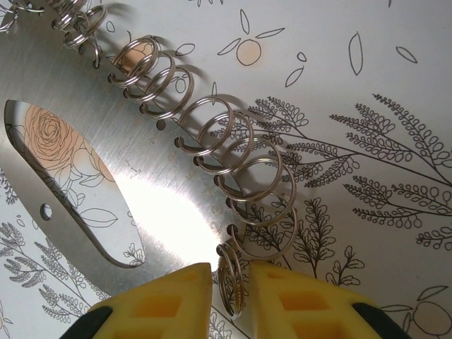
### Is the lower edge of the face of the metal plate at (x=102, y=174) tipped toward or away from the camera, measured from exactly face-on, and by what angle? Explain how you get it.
Normal (right, down, forward): (-0.35, -0.01, -0.94)
Result: 0°.

